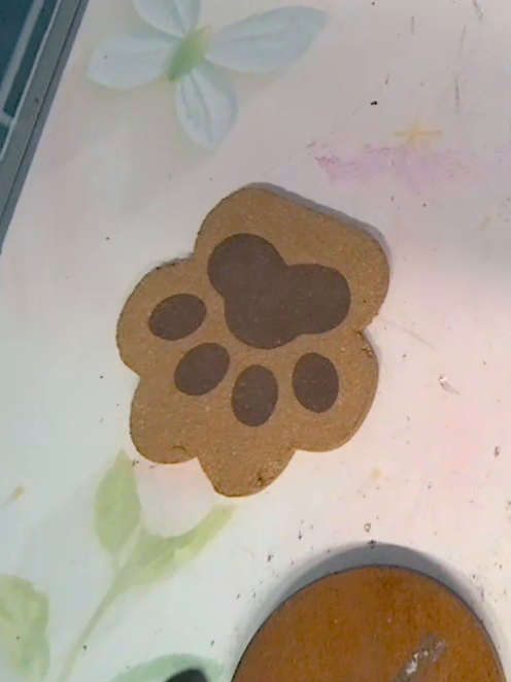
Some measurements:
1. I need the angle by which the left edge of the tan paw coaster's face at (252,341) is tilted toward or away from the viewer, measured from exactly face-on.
25° away
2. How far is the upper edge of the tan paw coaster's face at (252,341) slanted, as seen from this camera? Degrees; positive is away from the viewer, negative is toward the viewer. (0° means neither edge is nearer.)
10
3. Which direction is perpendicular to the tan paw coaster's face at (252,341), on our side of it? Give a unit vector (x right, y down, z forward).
x=-0.42, y=-0.16, z=-0.89
